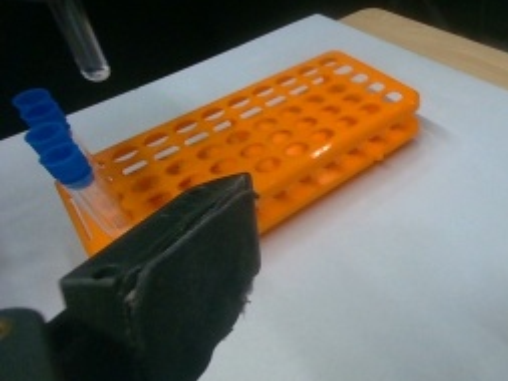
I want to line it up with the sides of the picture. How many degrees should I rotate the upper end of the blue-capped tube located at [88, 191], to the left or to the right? turn it 39 degrees to the right
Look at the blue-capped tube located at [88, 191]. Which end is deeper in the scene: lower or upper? the lower end
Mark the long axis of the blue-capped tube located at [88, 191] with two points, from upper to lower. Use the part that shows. [51, 146] and [122, 233]
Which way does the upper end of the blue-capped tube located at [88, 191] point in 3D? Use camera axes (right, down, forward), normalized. x=-0.18, y=-0.59, z=-0.79
